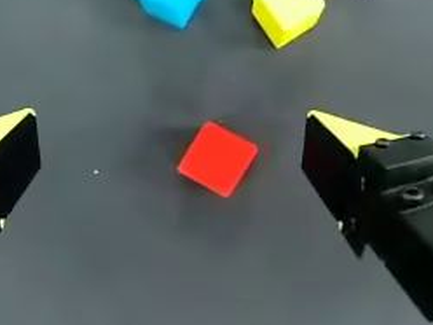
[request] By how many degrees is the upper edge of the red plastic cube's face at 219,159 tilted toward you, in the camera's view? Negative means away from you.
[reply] -1
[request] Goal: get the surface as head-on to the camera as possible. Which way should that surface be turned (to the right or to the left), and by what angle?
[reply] turn it right by 1°
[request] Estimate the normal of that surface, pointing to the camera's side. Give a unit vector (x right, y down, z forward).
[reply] (-0.03, -0.01, -1.00)
